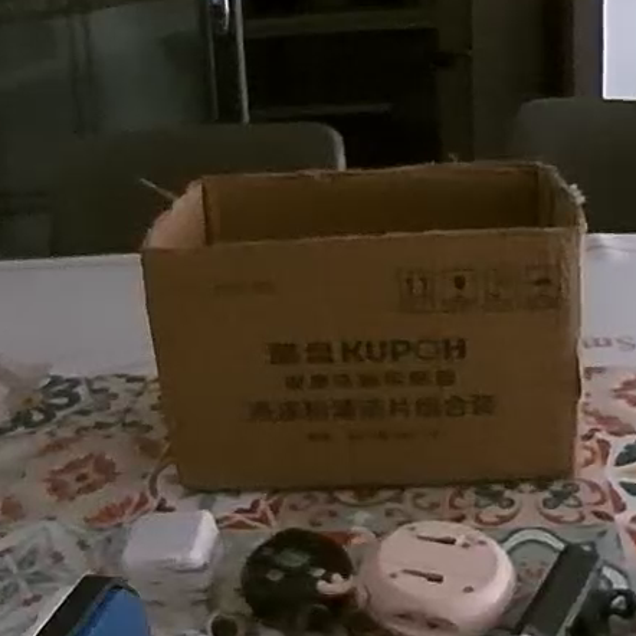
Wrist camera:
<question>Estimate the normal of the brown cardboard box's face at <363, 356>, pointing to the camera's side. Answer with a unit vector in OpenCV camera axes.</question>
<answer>[-0.11, 0.42, -0.90]</answer>
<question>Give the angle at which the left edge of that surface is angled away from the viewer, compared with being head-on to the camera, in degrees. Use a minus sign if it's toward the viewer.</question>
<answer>4</answer>
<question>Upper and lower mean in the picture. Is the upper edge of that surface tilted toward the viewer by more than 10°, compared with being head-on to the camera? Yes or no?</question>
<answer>yes</answer>
